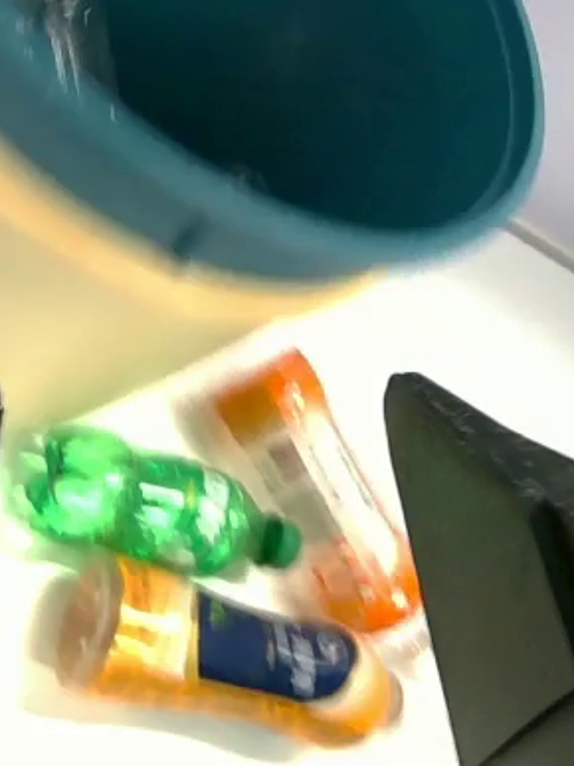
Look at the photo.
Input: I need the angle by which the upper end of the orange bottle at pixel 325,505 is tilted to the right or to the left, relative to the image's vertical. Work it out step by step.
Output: Ends: upper 252,366; lower 406,659
Result: To the left by 28 degrees
